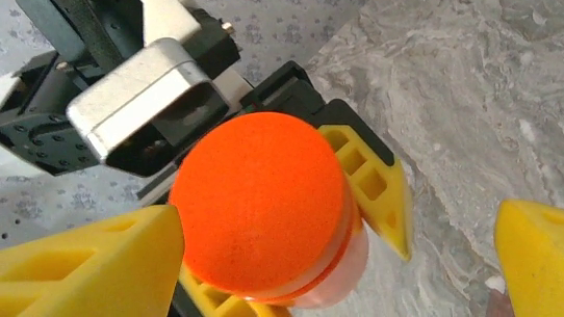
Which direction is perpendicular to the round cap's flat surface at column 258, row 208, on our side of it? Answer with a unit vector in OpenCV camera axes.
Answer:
x=-0.18, y=-0.29, z=-0.94
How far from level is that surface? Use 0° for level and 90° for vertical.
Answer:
32°.
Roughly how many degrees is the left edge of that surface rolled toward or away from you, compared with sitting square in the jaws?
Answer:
Away from me by 3°.
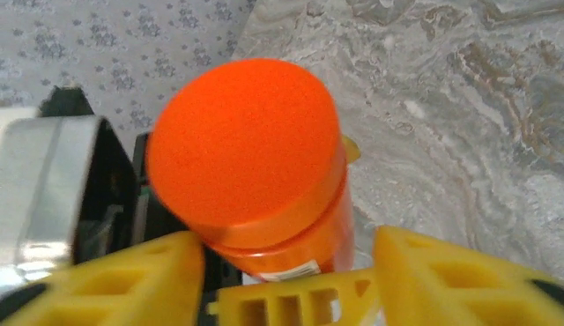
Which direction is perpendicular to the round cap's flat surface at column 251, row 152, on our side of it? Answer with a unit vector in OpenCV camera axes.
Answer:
x=-0.11, y=-0.46, z=-0.88
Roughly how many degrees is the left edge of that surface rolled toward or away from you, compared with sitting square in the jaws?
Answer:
Away from me by 5°.
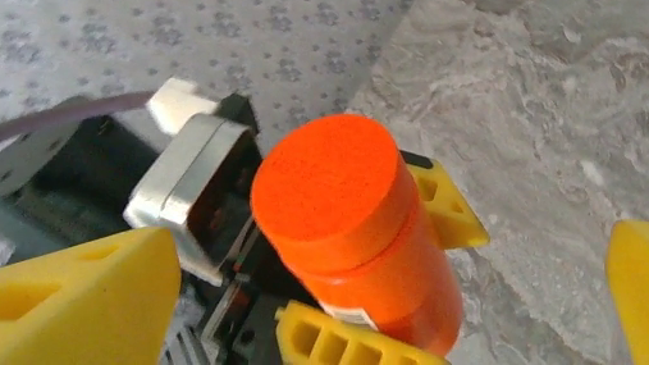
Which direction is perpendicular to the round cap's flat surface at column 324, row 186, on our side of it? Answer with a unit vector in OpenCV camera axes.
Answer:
x=-0.31, y=-0.55, z=-0.77
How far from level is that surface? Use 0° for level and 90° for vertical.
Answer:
27°.
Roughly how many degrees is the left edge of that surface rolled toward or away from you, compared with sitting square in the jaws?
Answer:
Away from me by 12°.
